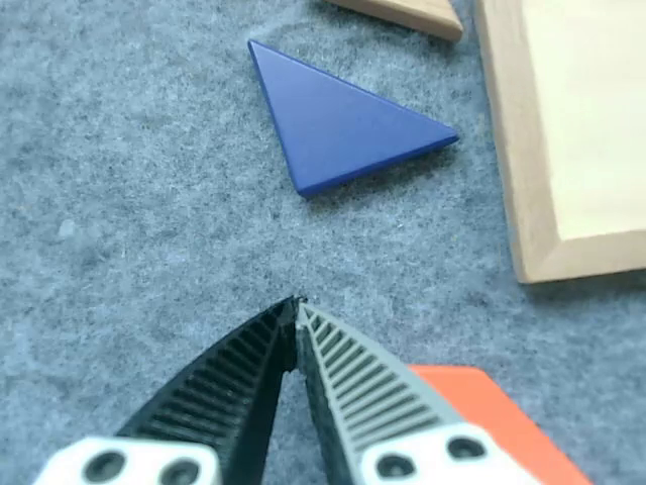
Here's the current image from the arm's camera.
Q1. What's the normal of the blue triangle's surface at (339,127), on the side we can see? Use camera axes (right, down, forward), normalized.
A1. x=-0.13, y=-0.04, z=-0.99

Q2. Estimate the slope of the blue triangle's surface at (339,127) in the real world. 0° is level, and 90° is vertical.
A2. 1 degree.

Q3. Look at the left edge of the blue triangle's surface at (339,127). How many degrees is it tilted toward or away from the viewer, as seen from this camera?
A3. 5 degrees away.

